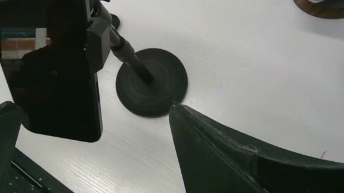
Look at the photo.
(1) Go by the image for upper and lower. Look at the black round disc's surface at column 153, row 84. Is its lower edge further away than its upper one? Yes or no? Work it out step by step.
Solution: Normal (right, down, forward): x=-0.08, y=-0.24, z=-0.97
Result: No
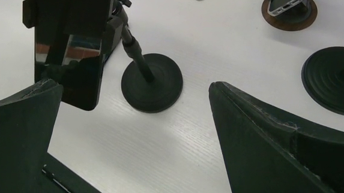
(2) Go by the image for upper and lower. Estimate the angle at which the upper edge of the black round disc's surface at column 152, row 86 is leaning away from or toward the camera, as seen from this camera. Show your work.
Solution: Normal (right, down, forward): x=-0.10, y=-0.33, z=-0.94
Result: Away from the camera by 22 degrees
